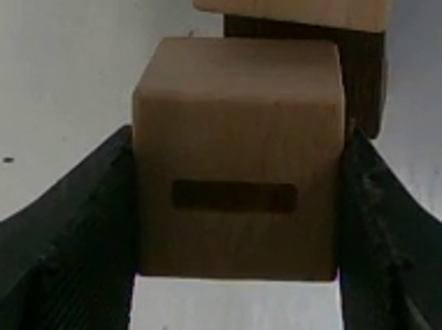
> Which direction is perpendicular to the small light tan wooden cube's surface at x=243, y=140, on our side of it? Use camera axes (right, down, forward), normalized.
[-0.15, 0.35, -0.93]
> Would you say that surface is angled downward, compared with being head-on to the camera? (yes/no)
Yes
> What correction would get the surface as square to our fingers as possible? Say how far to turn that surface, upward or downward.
Turn it 38 degrees down
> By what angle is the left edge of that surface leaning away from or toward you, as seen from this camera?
8 degrees away
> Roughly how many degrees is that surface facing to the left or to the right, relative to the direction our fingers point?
7 degrees left
